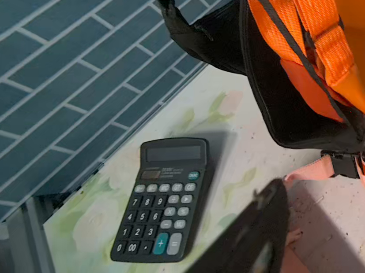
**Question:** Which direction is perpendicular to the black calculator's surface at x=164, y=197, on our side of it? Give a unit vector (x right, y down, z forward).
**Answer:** x=-0.67, y=-0.24, z=-0.70

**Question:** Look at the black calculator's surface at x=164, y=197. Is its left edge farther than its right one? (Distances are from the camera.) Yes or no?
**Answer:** Yes

